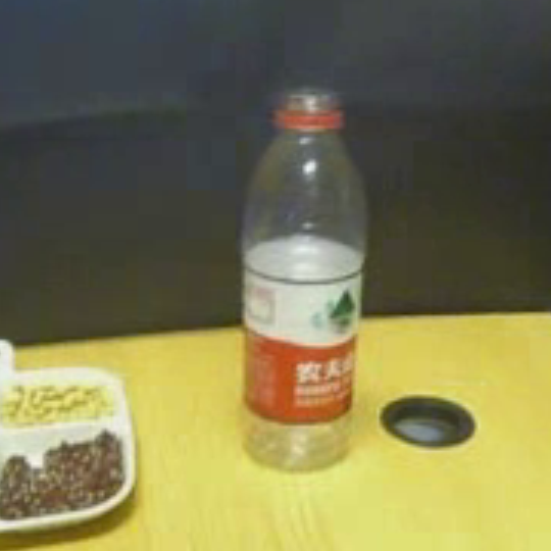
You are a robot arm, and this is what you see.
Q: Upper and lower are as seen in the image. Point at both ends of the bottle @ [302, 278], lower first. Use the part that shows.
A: [291, 467] and [310, 89]
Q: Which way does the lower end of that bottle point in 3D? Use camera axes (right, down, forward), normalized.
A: [-0.04, 0.98, 0.21]
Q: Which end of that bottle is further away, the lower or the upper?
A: lower
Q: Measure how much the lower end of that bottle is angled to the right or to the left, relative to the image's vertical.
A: 3° left
